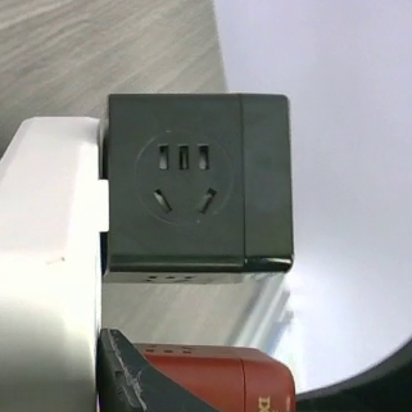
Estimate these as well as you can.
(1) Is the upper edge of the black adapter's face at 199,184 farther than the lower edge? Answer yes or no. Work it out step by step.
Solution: Normal (right, down, forward): (0.18, -0.23, -0.96)
Result: yes
